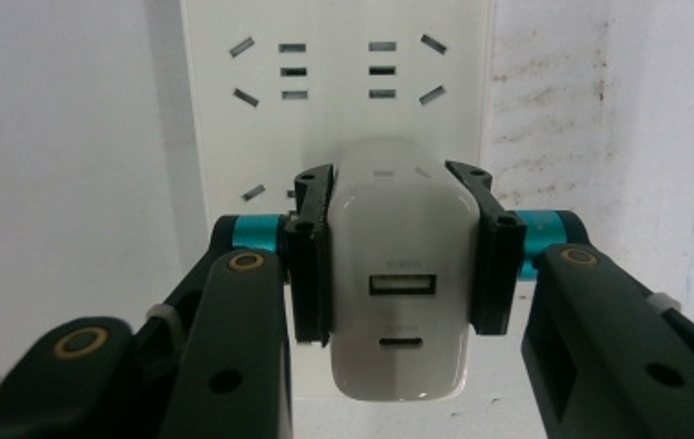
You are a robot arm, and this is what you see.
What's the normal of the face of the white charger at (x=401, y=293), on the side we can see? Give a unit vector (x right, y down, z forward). x=-0.02, y=0.31, z=-0.95
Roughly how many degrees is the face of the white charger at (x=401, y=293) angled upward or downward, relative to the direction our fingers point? 0°.
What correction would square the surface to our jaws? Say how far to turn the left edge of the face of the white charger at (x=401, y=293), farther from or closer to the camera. 0°.
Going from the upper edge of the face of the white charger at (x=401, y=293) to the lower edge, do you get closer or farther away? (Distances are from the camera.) Farther away.
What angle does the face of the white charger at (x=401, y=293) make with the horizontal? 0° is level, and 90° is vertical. 3°.
